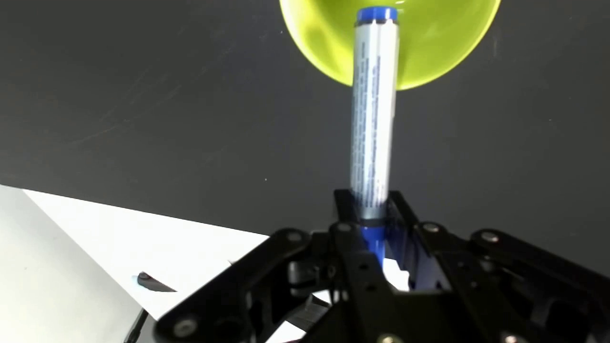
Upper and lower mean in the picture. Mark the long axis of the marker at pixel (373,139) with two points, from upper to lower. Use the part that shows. (376,6) and (369,262)
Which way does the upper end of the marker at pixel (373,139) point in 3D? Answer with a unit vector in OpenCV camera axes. x=-0.03, y=-0.96, z=-0.29
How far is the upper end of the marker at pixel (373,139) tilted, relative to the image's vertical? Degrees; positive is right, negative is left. 1
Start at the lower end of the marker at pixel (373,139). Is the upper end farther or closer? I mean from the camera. closer
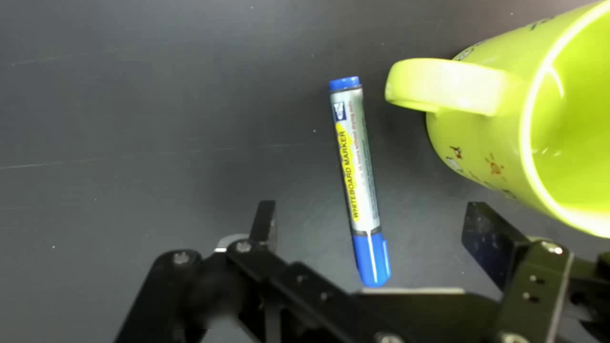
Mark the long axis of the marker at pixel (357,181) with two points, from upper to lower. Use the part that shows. (341,78) and (374,286)
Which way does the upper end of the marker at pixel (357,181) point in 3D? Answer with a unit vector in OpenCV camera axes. x=-0.19, y=-0.95, z=-0.24
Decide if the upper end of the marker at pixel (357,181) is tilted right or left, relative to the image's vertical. left
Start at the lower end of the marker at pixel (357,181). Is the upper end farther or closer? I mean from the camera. closer
